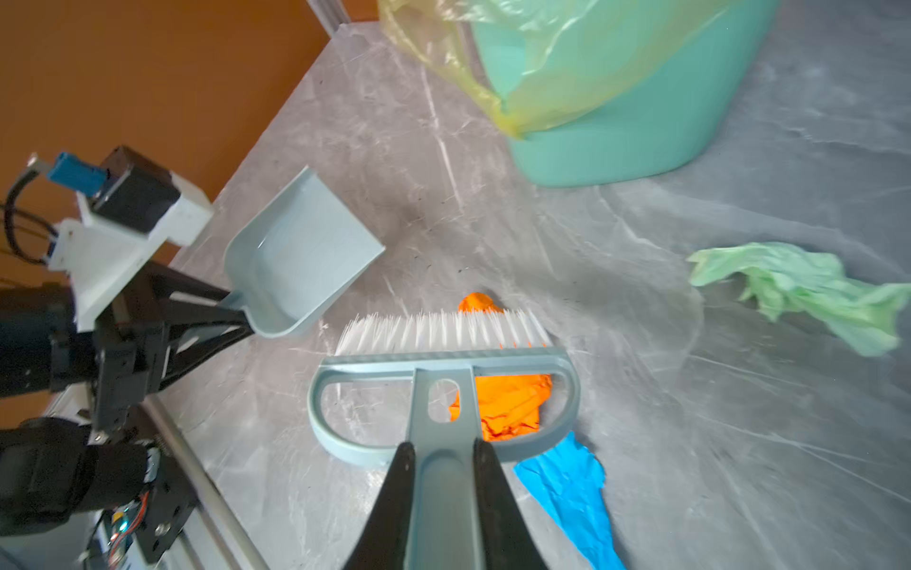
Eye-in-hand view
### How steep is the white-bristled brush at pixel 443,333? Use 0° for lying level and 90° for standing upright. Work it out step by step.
Ends: right 549,327; left 335,338
Axis, left to right (right, down, forward): [0.99, -0.04, 0.09]
Up: [-0.33, -0.38, -0.86]
Result: 23°.

